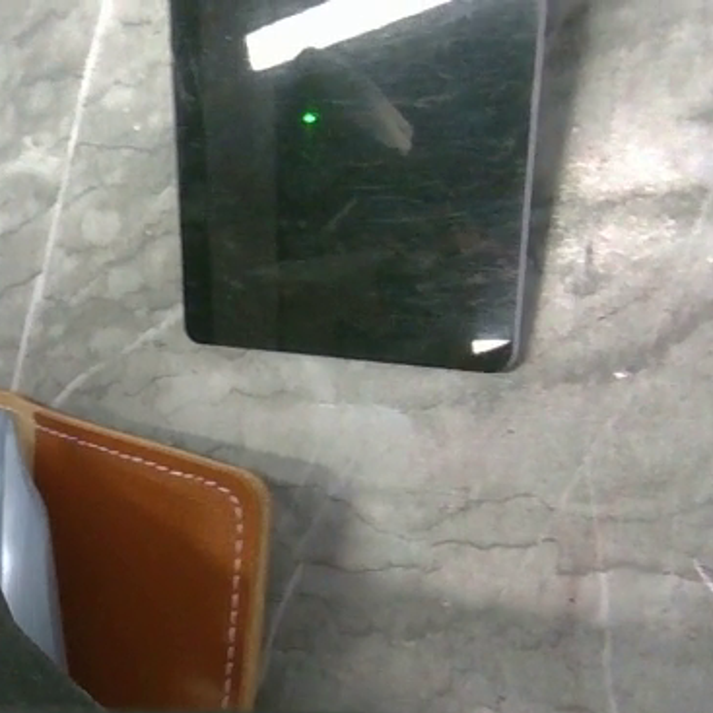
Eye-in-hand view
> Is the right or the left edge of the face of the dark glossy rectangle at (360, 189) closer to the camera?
right
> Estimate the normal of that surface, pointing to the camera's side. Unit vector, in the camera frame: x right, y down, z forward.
[-0.48, 0.16, -0.86]
